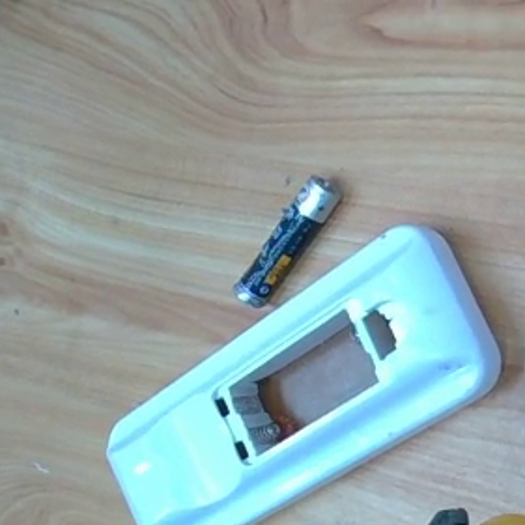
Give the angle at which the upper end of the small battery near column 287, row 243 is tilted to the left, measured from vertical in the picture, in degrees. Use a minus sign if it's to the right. -35
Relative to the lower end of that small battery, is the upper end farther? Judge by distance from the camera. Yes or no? No.
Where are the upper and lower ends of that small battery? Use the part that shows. column 329, row 182 and column 245, row 303
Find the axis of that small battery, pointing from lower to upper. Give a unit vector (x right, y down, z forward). [0.52, -0.76, -0.38]
